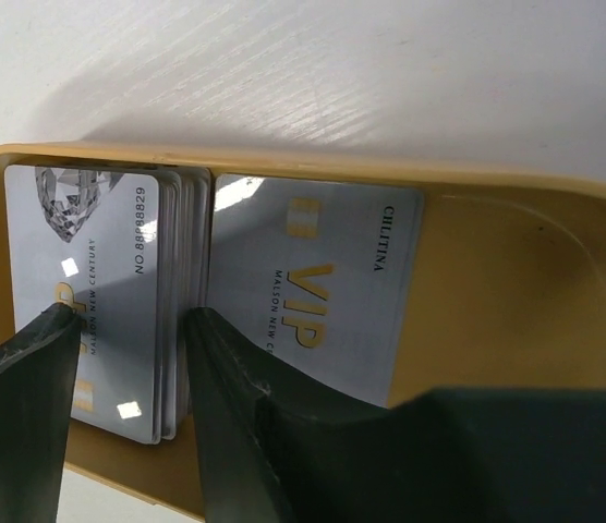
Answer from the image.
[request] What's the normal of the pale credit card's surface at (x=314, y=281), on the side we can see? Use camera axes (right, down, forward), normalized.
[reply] [-0.10, 0.26, -0.96]
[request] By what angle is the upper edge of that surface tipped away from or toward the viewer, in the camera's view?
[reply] 17° toward the viewer
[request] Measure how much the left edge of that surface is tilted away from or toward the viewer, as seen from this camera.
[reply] 5° away from the viewer
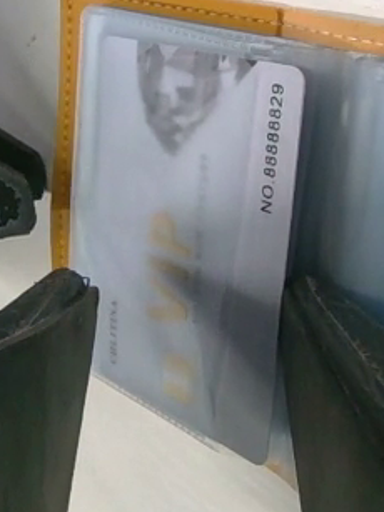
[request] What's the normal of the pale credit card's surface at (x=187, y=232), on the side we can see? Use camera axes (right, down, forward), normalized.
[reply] [-0.62, 0.26, -0.74]
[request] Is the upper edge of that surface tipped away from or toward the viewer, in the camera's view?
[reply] toward the viewer
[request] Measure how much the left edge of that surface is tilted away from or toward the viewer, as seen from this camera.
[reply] 40° away from the viewer
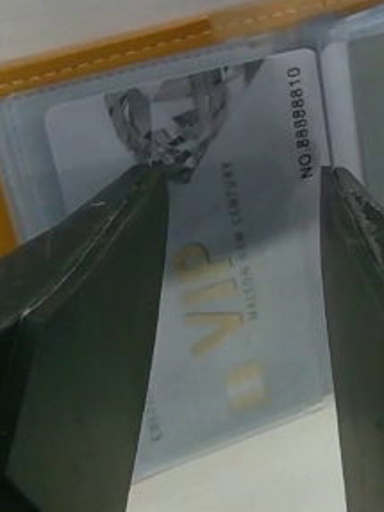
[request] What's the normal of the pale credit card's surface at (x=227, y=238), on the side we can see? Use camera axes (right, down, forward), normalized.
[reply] [0.18, 0.53, -0.83]
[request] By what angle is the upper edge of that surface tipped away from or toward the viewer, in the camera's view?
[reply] 31° toward the viewer
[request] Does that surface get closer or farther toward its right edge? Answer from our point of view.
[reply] farther
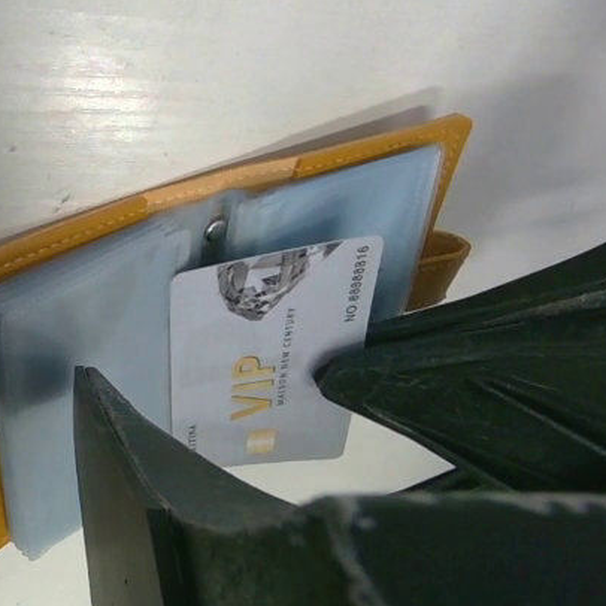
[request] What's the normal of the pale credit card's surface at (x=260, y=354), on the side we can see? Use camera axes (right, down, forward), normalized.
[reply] [0.43, 0.56, -0.71]
